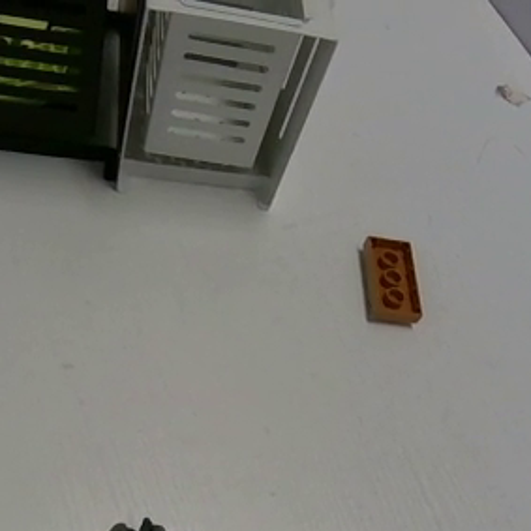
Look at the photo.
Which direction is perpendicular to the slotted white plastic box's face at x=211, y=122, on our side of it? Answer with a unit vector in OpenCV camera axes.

[0.06, 0.80, -0.59]

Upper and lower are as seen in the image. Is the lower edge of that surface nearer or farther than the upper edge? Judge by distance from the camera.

Farther

